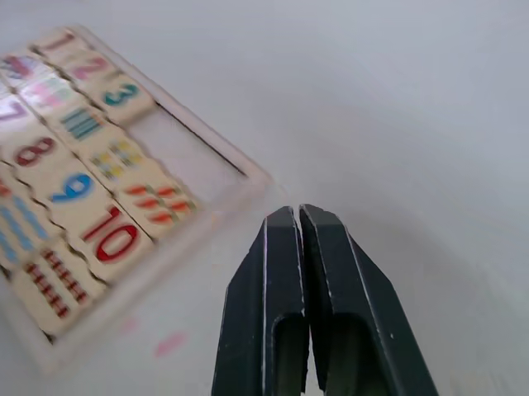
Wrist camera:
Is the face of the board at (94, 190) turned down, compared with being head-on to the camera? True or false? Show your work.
Normal (right, down, forward): (0.02, -0.48, -0.88)
Result: false
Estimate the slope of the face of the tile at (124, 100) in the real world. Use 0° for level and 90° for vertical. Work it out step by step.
Normal (right, down, forward): (0.04, -0.47, -0.88)
Up: (0.03, -0.48, -0.88)
Result: 1°
